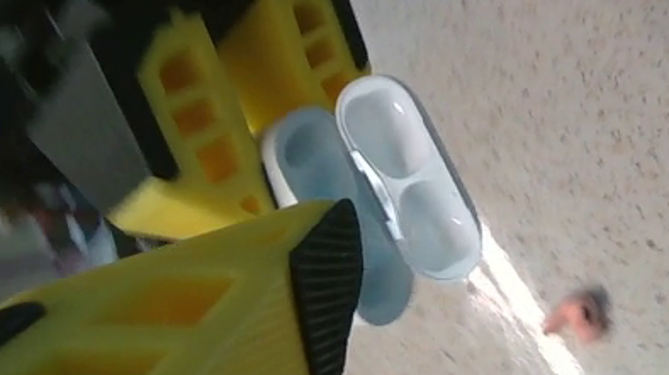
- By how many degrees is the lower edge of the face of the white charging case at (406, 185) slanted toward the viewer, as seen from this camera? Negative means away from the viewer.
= -22
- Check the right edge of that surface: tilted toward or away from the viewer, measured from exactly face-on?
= Toward
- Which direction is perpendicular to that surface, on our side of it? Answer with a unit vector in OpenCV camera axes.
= (-0.33, 0.37, -0.87)
